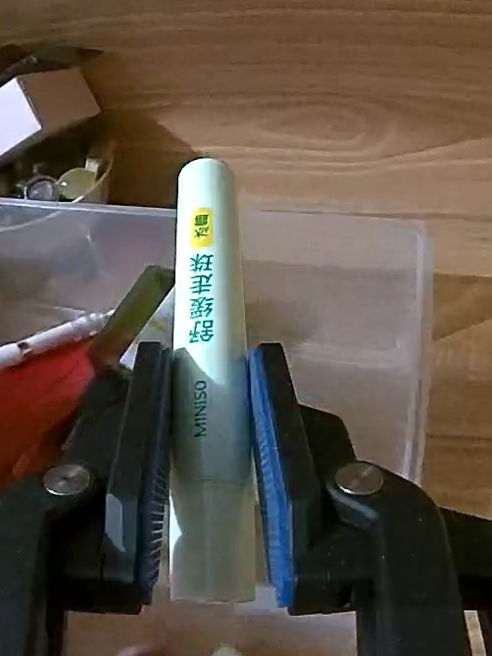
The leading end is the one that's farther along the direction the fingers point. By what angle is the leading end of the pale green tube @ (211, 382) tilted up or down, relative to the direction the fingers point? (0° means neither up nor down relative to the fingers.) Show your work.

Ends: upper (208, 159); lower (213, 604)
Axis, lower to upper (right, down, forward): (-0.04, -0.87, 0.50)
Fingers: (-0.07, -0.43, 0.90)
Result: up by 34°

